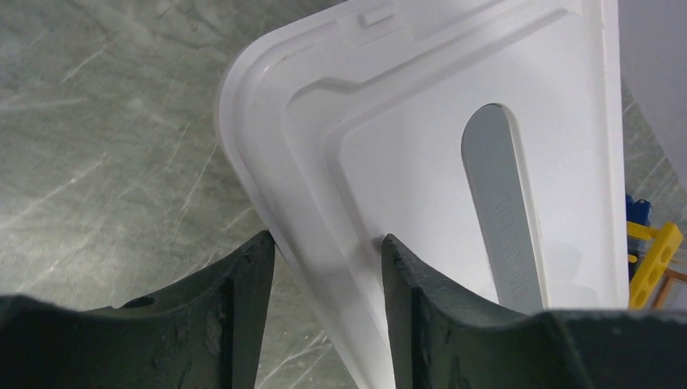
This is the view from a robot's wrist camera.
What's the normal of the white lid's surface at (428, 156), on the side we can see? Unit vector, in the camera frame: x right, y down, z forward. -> [0.43, 0.23, -0.87]
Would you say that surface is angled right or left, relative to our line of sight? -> right
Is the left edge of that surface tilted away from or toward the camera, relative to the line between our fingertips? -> toward
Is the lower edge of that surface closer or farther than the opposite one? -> farther
